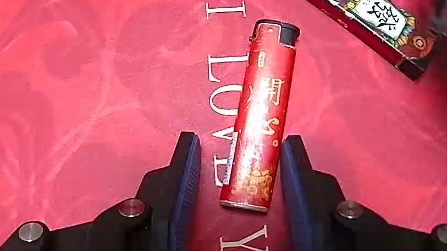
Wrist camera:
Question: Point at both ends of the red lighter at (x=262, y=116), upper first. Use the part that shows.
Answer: (x=278, y=20) and (x=244, y=211)

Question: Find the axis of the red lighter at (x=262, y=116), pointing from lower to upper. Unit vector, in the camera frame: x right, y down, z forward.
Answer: x=0.21, y=-0.96, z=0.20

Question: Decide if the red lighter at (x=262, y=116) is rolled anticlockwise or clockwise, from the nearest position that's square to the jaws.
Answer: Clockwise.

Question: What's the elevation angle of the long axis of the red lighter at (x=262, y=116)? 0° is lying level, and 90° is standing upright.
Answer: 2°.

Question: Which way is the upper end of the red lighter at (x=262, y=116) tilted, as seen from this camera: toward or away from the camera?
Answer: Away from the camera.

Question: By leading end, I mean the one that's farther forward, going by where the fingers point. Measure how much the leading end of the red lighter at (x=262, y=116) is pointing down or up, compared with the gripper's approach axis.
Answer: 52° up.

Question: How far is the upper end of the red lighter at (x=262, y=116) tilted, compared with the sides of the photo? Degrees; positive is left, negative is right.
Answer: -10

